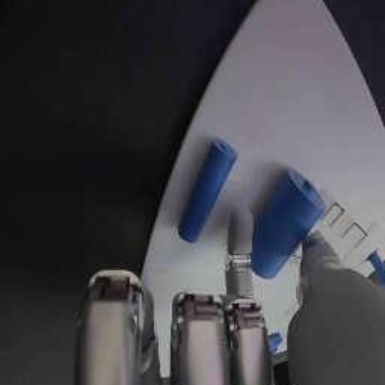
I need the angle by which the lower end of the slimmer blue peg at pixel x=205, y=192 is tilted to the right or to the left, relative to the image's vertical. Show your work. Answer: Ends: lower x=185, y=241; upper x=228, y=144
Result: 24 deg to the left.
